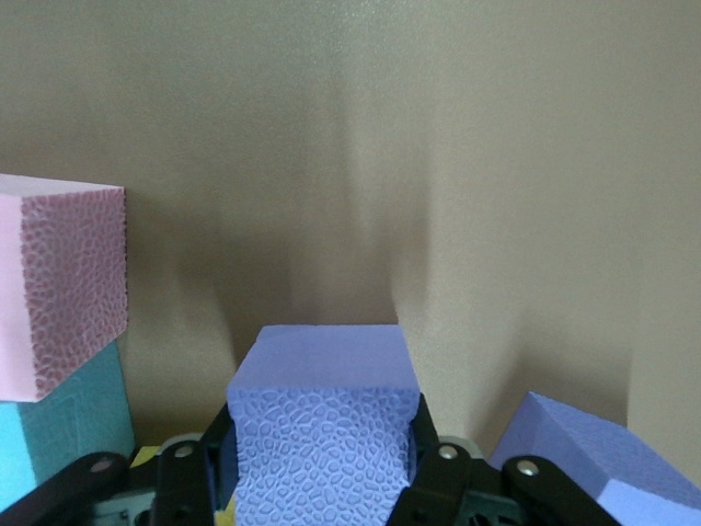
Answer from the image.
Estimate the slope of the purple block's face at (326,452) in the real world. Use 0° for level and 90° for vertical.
5 degrees
